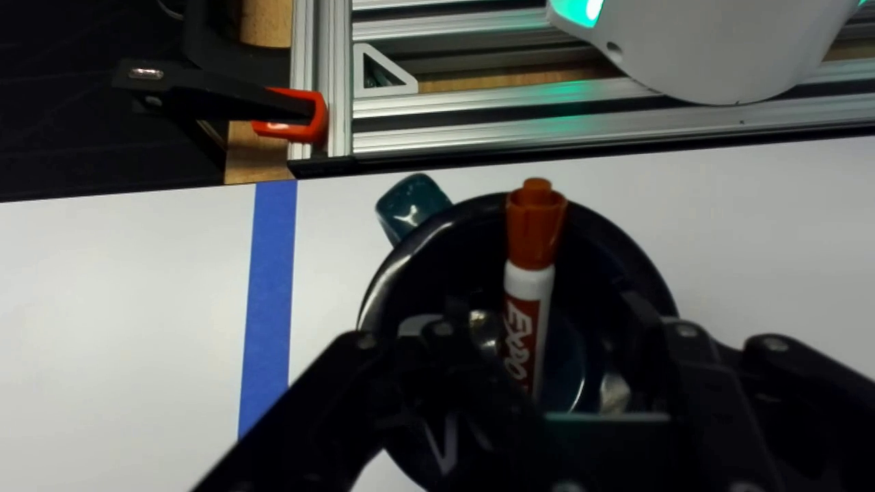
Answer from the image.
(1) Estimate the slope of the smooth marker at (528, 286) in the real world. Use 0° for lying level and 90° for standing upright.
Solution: 45 deg.
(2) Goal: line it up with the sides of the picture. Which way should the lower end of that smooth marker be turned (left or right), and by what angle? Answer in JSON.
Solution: {"turn": "right", "degrees": 6}
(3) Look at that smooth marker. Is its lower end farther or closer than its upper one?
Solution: Farther.
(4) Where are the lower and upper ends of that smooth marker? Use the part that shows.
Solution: (517, 397) and (539, 178)
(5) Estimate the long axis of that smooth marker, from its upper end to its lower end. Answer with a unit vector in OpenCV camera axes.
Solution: [0.00, 0.88, 0.48]
